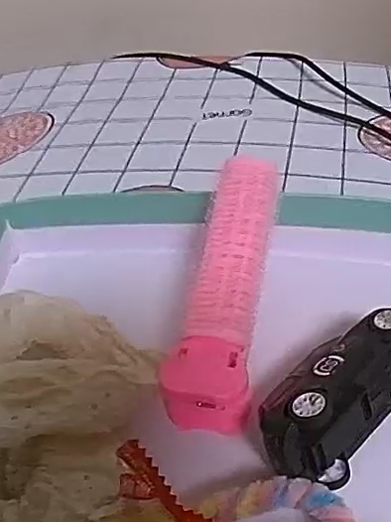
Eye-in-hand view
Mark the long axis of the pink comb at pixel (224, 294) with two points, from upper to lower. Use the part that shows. (254, 157) and (195, 432)
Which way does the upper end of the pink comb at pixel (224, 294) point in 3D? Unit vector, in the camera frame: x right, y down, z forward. (0.20, -0.81, 0.55)
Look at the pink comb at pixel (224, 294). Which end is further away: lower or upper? The upper end.
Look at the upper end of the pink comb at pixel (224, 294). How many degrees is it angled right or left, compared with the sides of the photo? Right by 12 degrees.
